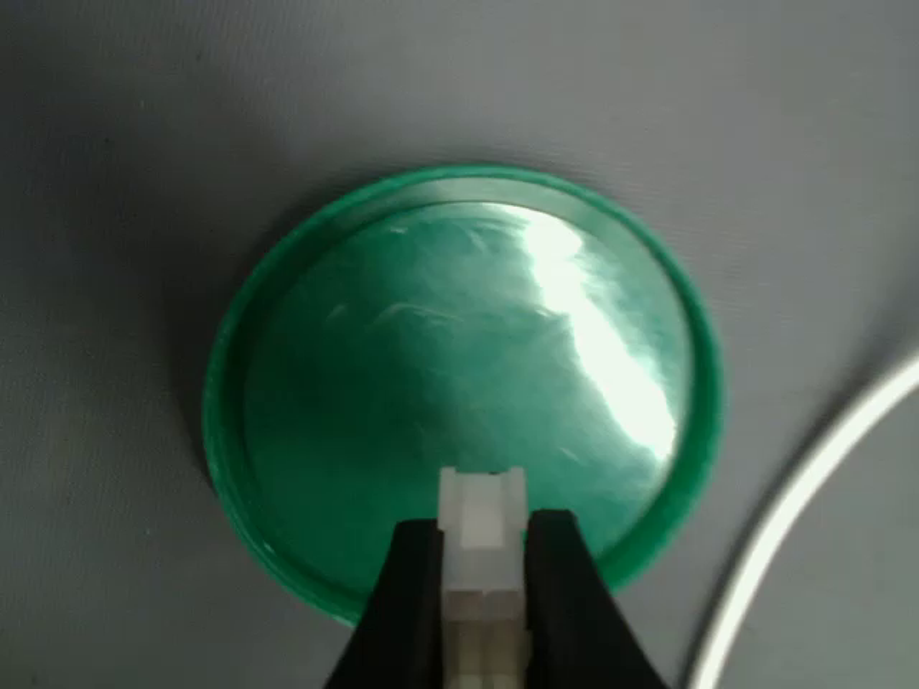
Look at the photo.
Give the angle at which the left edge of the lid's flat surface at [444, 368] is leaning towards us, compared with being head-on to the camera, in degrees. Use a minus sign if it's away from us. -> 2
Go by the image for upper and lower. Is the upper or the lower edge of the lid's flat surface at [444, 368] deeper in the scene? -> Lower.
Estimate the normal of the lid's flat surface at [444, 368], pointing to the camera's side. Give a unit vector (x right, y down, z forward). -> (0.05, 0.34, -0.94)
